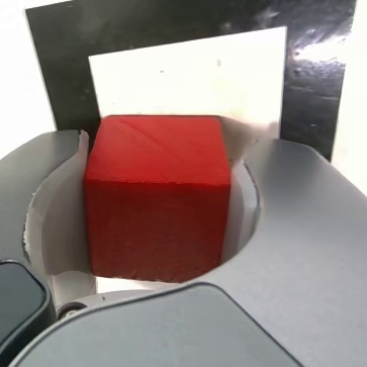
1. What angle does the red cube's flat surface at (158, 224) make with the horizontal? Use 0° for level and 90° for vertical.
7 degrees.
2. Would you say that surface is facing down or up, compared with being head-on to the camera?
Down.
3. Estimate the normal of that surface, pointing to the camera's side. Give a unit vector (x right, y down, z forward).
x=0.01, y=0.50, z=-0.87
